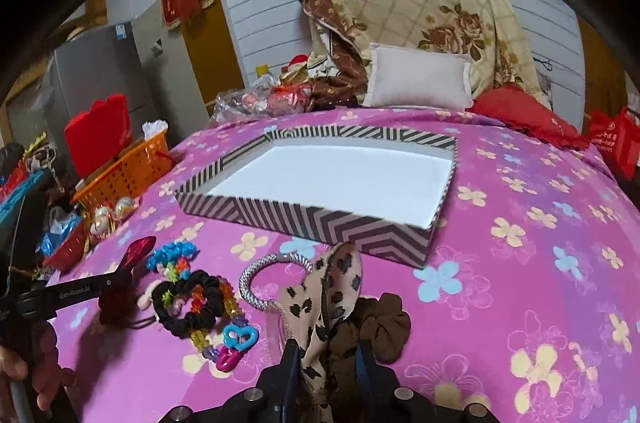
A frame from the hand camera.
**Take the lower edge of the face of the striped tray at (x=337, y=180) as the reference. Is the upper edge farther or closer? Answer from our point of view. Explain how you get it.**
Normal (right, down, forward): x=-0.18, y=-0.81, z=-0.55
Result: farther

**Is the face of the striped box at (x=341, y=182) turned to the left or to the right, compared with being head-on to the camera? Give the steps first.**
Normal (right, down, forward): x=-0.18, y=-0.82, z=-0.55
Result: left

